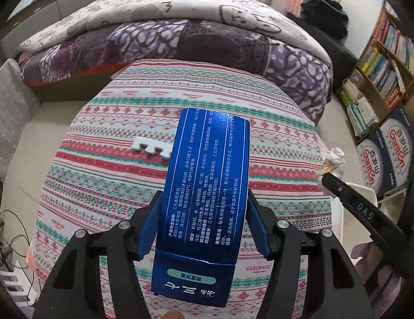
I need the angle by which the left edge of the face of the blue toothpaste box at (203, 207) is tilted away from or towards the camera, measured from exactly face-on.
away from the camera by 2 degrees

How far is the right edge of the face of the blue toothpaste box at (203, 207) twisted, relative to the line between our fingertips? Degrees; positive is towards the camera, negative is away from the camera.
2

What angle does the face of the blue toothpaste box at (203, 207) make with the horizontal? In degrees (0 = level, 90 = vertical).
10 degrees

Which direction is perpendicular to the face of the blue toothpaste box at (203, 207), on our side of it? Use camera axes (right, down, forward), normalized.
(-0.01, -0.28, -0.96)

